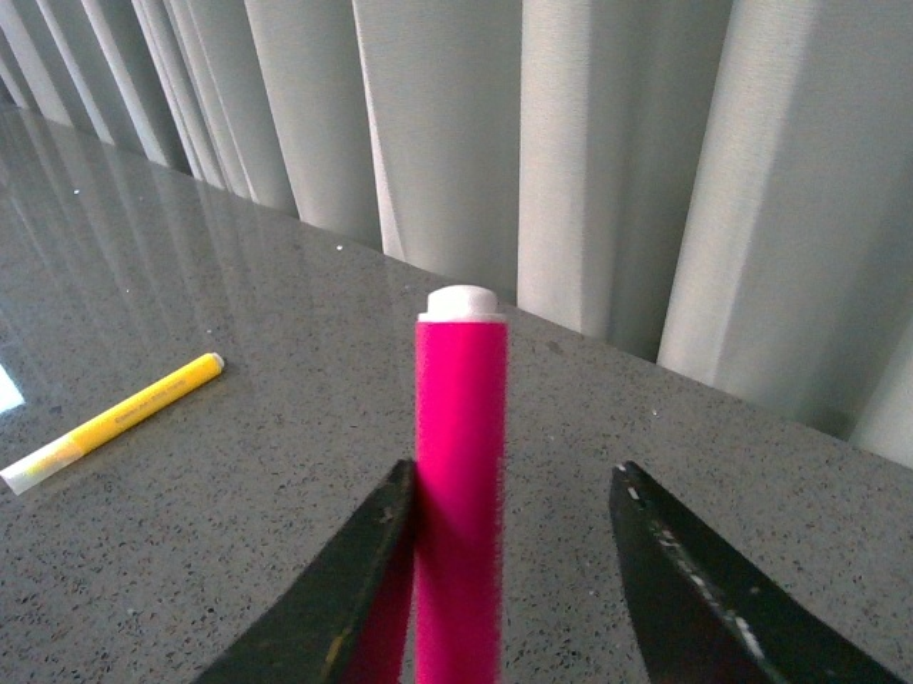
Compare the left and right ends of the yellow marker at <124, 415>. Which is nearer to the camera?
Left.
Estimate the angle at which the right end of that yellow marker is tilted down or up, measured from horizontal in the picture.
Up by 31°.
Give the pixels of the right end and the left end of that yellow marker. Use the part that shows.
<221, 358> and <7, 485>
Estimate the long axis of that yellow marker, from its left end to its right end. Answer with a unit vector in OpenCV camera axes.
[0.61, -0.49, 0.62]
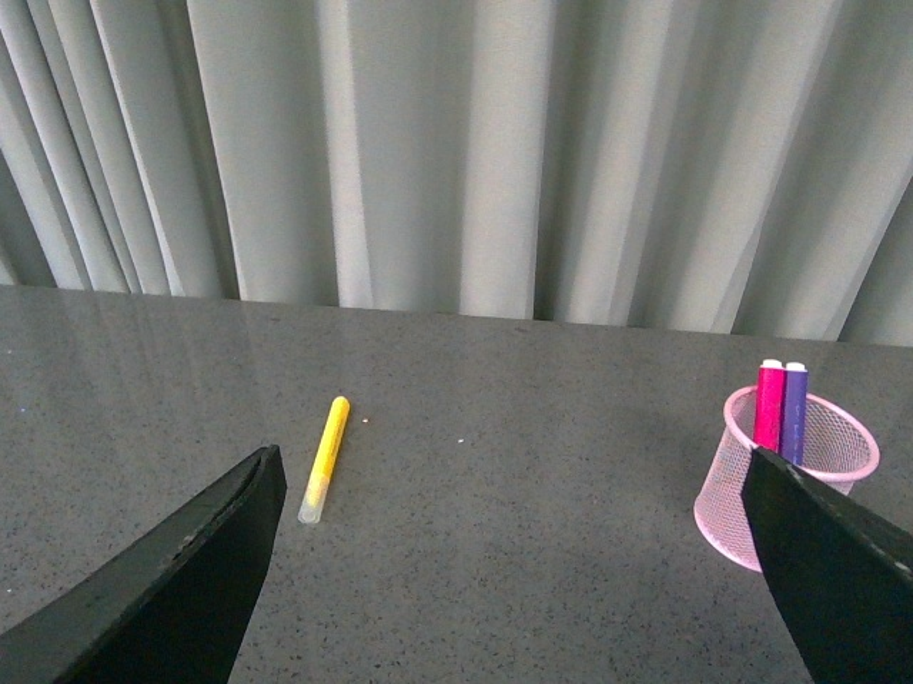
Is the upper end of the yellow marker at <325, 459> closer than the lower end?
No.
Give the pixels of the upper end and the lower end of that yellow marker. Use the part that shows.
<343, 397> and <307, 523>
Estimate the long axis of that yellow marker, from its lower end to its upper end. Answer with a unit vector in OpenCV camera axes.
[0.03, -0.57, 0.82]
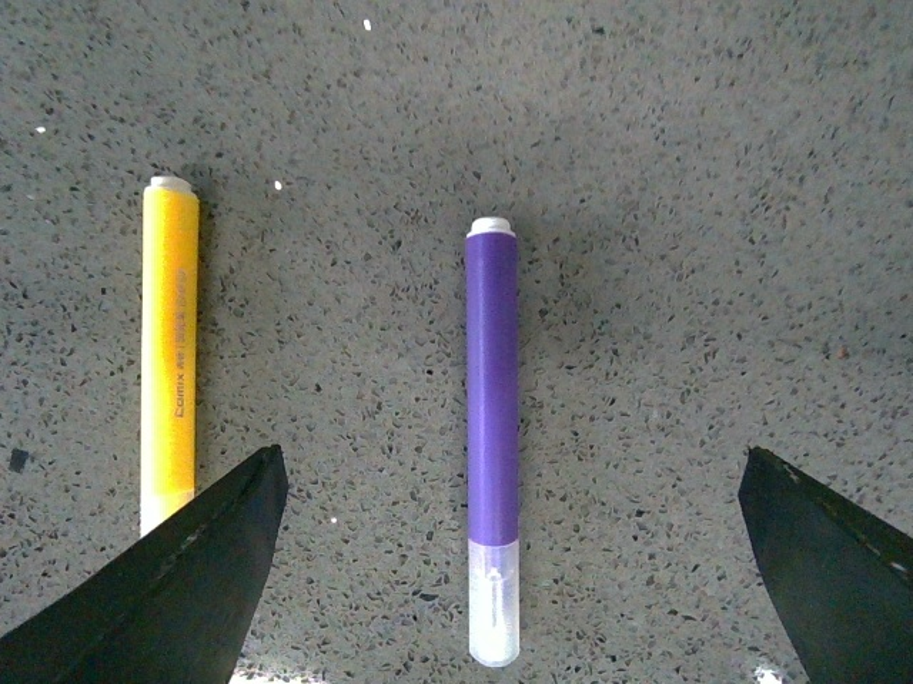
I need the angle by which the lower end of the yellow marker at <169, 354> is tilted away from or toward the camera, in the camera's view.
Toward by 1°.
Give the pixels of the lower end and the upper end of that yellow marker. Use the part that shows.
<169, 532> and <170, 176>
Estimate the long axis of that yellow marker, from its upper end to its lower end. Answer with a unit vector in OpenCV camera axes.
[0.01, 1.00, -0.04]
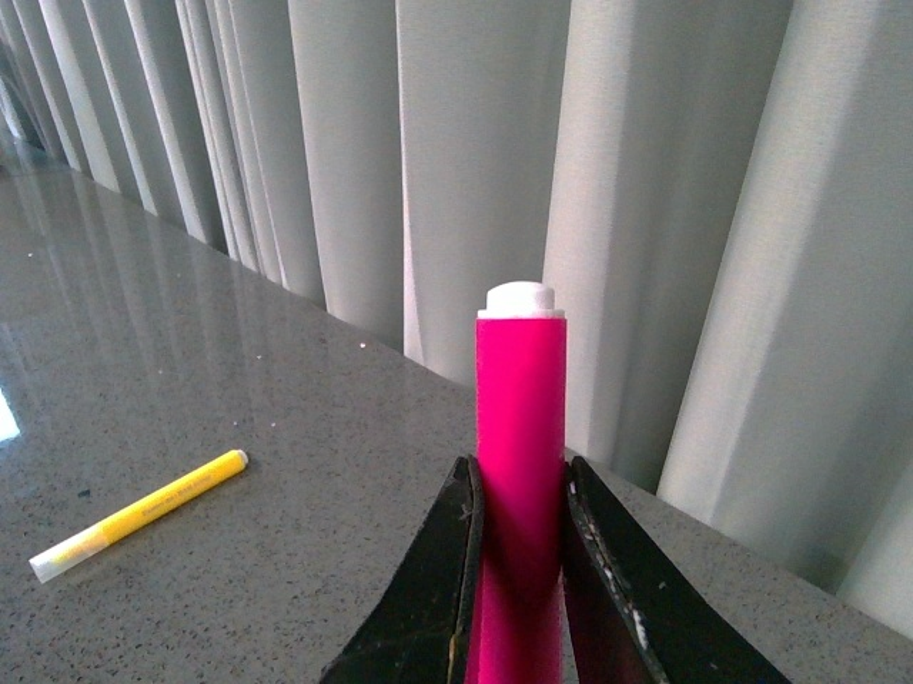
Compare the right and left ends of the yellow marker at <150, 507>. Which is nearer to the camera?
Left.
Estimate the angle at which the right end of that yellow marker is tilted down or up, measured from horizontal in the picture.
Up by 30°.
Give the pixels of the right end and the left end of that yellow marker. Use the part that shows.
<245, 453> and <35, 572>
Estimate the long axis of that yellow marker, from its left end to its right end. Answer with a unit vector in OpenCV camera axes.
[0.64, -0.37, 0.68]
